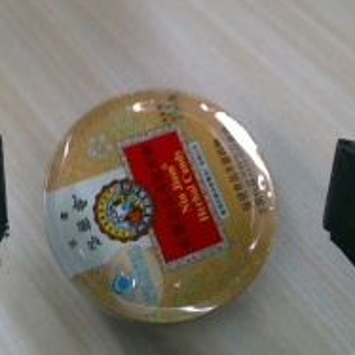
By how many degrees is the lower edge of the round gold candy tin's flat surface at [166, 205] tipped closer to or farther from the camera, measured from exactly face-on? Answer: Closer by 10 degrees.
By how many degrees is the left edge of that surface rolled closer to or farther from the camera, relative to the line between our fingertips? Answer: Closer by 2 degrees.
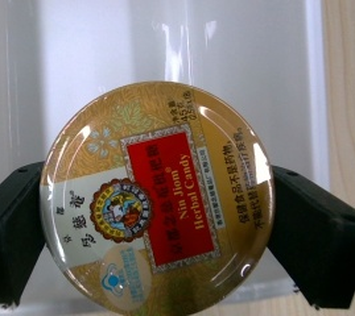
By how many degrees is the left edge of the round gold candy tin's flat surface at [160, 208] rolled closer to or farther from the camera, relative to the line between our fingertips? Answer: Closer by 2 degrees.
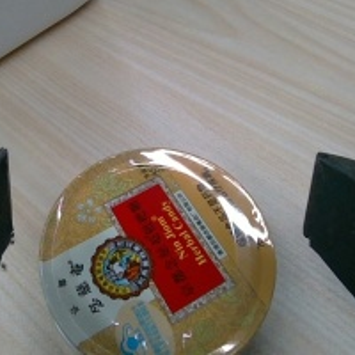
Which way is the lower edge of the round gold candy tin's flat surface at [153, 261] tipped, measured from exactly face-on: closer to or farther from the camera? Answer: Closer.
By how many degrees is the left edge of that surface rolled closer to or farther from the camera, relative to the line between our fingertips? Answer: Farther by 3 degrees.
